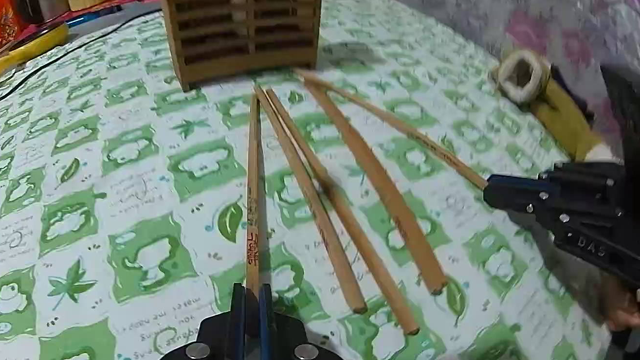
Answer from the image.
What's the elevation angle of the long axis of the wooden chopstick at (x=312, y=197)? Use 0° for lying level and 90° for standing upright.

0°

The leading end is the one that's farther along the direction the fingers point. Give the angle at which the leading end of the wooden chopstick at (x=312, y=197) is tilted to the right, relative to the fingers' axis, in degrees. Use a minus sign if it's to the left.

-15

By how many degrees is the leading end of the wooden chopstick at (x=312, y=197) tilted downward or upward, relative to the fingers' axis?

Upward by 37°

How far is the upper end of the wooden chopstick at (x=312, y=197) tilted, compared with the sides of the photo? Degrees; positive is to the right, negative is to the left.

-25

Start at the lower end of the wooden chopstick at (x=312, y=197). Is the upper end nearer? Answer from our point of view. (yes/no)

No

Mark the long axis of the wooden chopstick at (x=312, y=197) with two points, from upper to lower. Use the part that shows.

(x=256, y=85) and (x=360, y=313)

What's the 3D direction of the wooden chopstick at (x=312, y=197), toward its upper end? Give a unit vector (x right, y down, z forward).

[-0.36, -0.70, 0.62]

